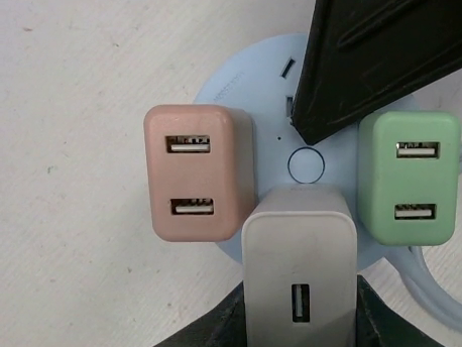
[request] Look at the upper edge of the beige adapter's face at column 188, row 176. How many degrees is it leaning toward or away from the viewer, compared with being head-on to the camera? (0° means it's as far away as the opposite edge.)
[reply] 4 deg toward the viewer
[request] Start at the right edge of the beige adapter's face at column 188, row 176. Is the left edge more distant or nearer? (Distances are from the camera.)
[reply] More distant
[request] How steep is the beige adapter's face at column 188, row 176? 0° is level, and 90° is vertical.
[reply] 15 deg
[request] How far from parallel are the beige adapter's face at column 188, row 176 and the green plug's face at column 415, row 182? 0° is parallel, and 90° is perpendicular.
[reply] 5 deg
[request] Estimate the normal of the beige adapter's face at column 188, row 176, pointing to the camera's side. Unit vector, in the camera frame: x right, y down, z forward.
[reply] x=-0.16, y=0.06, z=-0.98
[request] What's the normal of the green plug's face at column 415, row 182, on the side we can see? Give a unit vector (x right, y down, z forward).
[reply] x=-0.20, y=0.15, z=-0.97
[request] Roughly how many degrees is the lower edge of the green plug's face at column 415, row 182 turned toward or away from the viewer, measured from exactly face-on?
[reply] 10 deg away from the viewer
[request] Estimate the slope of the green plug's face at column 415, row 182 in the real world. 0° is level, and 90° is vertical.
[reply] 20 deg
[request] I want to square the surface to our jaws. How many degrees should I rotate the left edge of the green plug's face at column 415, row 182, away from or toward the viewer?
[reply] Turn it 1 deg away from the viewer
